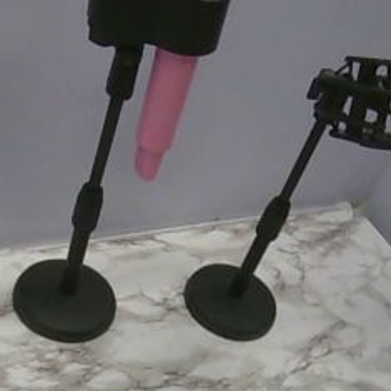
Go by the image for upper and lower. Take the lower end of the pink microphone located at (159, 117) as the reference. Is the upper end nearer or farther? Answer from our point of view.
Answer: nearer
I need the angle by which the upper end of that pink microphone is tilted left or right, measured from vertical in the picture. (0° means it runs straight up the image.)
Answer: 15° right
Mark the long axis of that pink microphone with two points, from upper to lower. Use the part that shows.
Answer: (177, 51) and (143, 179)
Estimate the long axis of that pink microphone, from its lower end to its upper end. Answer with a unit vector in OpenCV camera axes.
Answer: [0.26, -0.75, -0.61]
